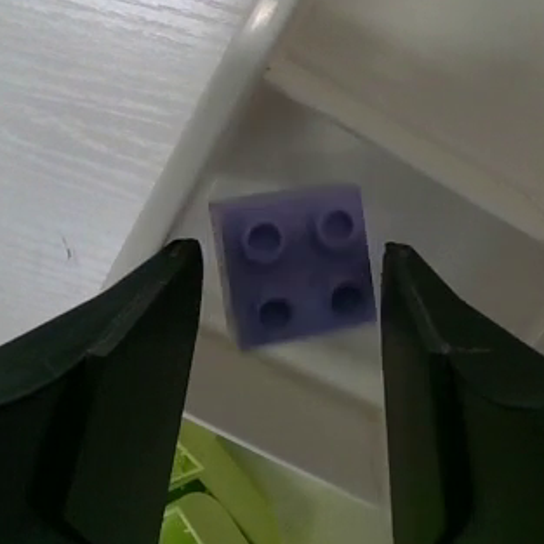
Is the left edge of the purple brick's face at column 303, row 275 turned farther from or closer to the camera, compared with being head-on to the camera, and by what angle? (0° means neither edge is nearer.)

Closer by 2°

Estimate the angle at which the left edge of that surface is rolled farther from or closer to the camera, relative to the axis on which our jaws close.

Closer by 3°

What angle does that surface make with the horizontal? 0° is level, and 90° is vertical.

21°

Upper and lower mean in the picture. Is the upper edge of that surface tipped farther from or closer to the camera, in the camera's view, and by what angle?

Closer by 5°

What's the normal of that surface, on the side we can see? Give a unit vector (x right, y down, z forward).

x=0.00, y=0.09, z=-1.00

